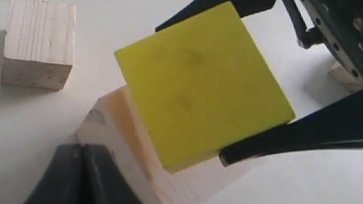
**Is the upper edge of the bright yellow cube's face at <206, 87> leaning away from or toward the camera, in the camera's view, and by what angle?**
away from the camera by 11°

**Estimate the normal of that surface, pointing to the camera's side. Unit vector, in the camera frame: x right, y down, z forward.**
[0.01, -0.16, -0.99]

